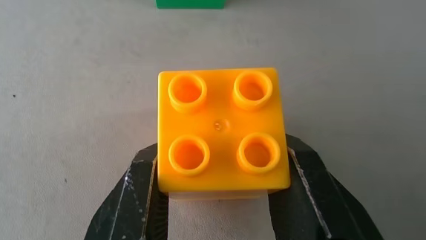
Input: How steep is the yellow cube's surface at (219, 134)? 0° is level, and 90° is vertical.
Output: 1 degree.
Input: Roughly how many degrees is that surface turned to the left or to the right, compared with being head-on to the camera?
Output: 3 degrees to the right.
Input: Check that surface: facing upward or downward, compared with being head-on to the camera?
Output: Upward.
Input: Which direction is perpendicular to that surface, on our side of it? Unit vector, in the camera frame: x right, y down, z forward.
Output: [0.03, -0.34, -0.94]
